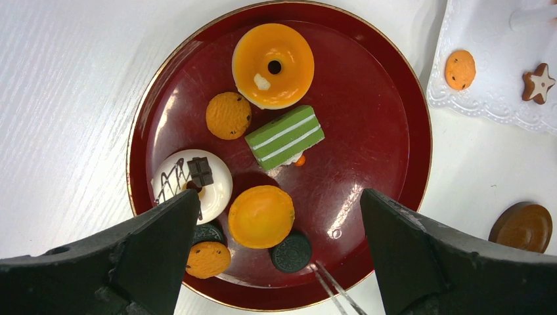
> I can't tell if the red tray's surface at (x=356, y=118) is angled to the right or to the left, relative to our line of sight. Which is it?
to the right
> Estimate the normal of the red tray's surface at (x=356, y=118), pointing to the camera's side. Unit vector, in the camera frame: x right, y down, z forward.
x=0.26, y=0.21, z=-0.94
